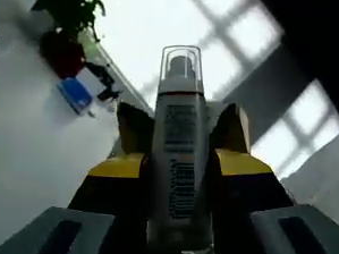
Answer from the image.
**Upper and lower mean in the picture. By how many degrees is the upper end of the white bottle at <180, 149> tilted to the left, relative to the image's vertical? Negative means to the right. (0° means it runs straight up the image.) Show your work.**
Ends: upper <181, 46>; lower <177, 249>
Result: -1

